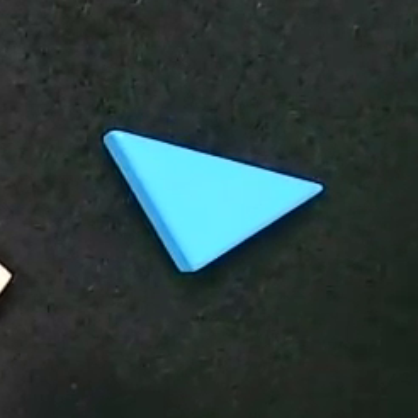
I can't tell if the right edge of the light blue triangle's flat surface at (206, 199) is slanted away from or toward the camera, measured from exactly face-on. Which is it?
Away.
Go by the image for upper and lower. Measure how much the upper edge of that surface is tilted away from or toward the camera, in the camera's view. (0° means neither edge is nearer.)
Away by 13 deg.
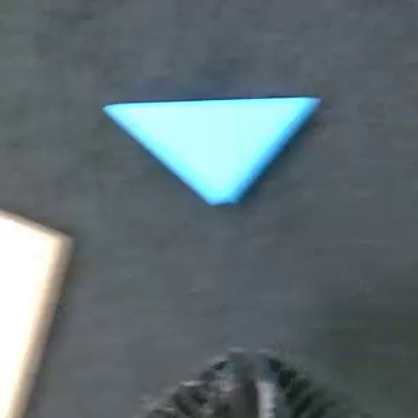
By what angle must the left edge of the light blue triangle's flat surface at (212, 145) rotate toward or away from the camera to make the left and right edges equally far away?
Turn it toward the camera by 3 deg.
